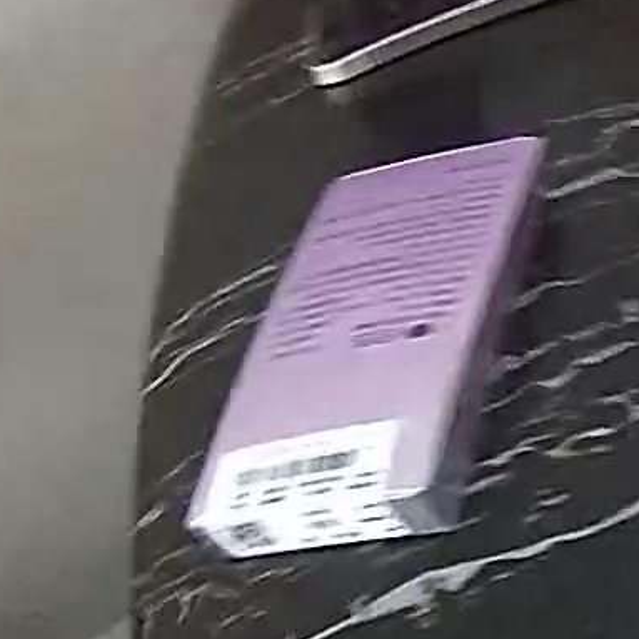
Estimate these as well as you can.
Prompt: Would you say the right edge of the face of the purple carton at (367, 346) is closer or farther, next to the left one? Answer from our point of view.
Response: closer

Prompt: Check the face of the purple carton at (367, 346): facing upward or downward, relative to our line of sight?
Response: up

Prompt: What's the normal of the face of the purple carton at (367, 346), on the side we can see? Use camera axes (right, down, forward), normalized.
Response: [-0.43, -0.66, -0.62]

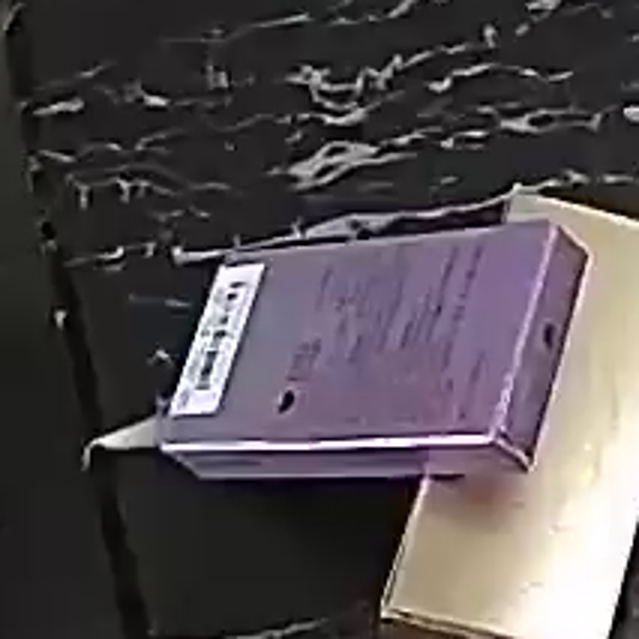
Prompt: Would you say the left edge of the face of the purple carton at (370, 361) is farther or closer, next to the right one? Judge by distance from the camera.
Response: farther

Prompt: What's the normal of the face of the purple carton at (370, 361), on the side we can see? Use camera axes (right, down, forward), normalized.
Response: [-0.58, -0.49, -0.65]

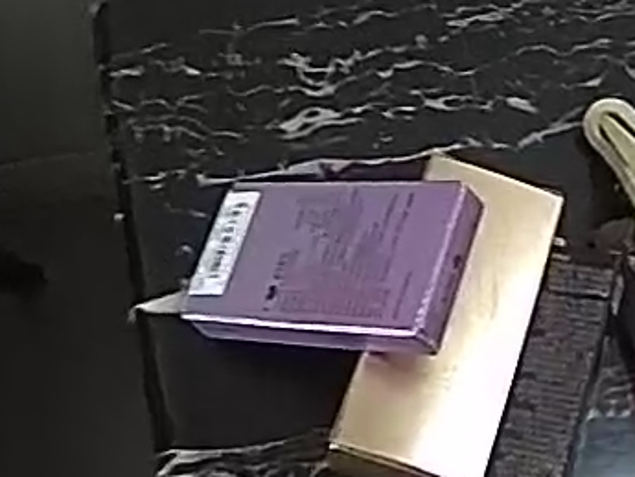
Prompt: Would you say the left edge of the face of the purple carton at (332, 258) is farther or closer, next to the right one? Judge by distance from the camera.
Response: farther

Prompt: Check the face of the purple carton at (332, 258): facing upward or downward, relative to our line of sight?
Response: up

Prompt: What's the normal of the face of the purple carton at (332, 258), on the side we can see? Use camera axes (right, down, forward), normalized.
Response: [-0.53, -0.50, -0.69]

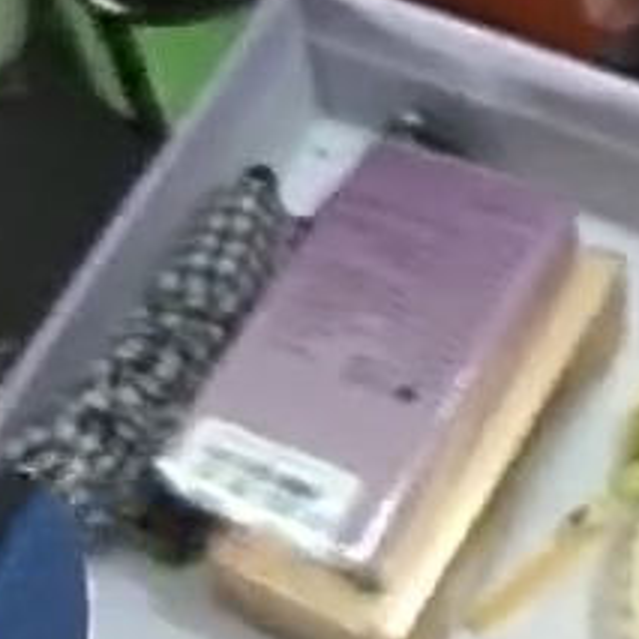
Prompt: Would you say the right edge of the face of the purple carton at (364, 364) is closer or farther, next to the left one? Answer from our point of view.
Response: closer

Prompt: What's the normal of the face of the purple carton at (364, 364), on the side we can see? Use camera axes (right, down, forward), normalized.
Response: [-0.22, -0.50, -0.84]

